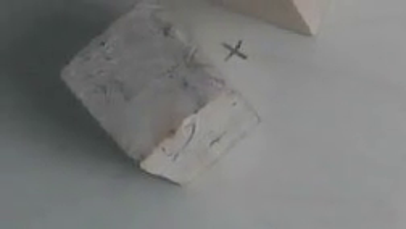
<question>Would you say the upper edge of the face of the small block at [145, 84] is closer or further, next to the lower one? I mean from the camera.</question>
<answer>further</answer>
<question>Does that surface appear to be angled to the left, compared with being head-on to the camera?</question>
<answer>yes</answer>
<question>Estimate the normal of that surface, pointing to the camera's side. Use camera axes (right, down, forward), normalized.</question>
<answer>[-0.32, -0.23, -0.92]</answer>
